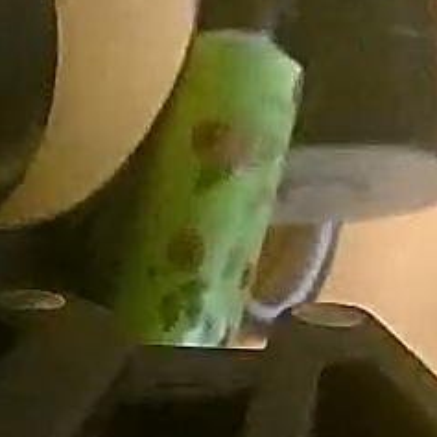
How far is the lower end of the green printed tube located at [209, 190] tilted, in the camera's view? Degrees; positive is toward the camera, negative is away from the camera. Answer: 7
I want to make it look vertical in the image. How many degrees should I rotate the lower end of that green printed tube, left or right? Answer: Turn it right by 14 degrees
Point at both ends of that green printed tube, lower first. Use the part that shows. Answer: [165, 347] and [245, 31]
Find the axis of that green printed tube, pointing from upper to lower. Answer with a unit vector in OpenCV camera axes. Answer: (-0.24, 0.97, -0.10)
